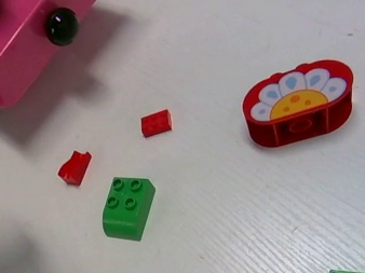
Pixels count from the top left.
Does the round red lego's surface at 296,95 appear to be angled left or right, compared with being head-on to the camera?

left

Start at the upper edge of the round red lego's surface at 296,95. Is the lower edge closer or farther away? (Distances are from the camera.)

closer

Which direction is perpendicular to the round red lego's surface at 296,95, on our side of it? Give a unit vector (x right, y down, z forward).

(-0.29, -0.52, -0.80)

